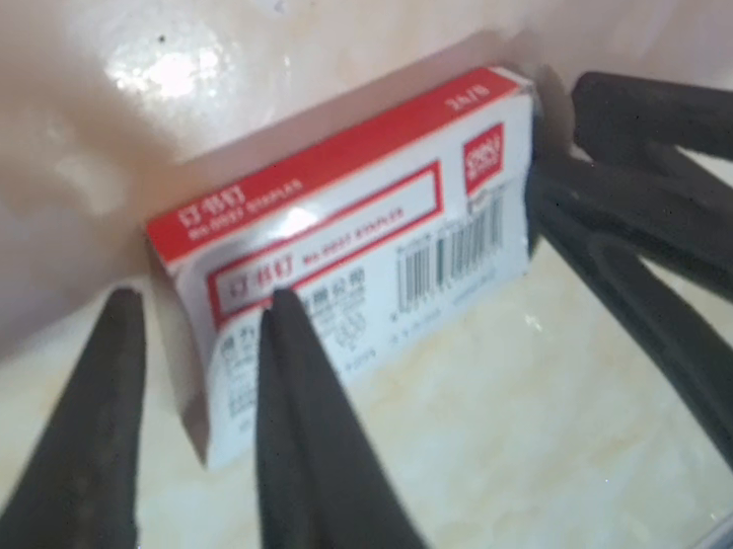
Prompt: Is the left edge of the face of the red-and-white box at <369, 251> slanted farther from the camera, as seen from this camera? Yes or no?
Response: no

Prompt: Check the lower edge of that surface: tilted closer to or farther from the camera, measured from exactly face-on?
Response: farther

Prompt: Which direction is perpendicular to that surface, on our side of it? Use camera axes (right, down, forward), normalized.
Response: [0.60, 0.53, -0.60]

